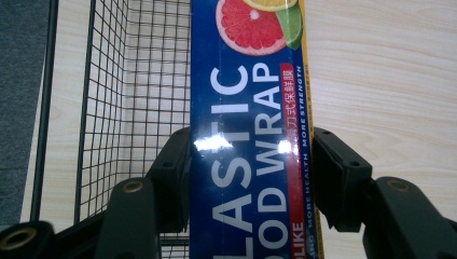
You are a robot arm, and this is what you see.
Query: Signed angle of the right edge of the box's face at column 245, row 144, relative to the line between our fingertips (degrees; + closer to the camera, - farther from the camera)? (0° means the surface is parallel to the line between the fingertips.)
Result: 0
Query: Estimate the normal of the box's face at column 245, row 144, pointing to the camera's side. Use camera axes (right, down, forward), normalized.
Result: (0.00, -0.13, -0.99)
